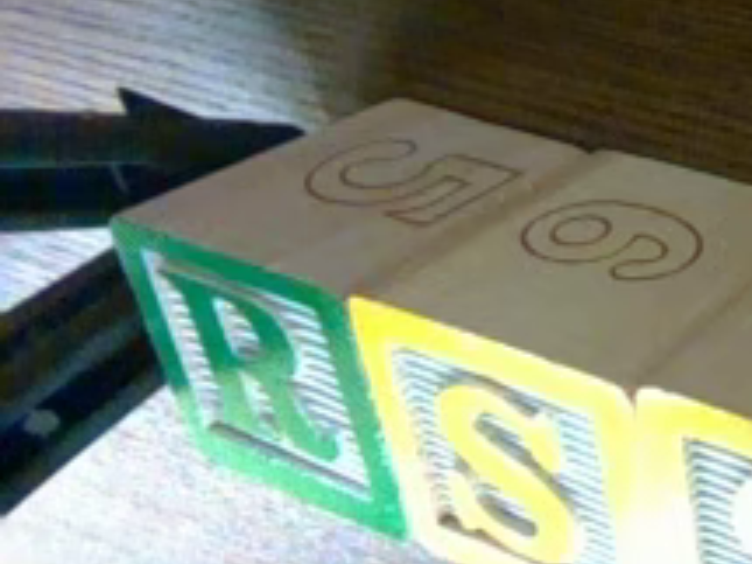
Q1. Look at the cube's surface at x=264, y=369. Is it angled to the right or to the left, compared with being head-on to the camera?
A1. left

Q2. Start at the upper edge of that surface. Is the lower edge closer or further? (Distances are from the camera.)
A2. further

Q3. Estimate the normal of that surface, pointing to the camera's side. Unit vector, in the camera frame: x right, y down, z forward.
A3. [-0.75, 0.44, -0.50]

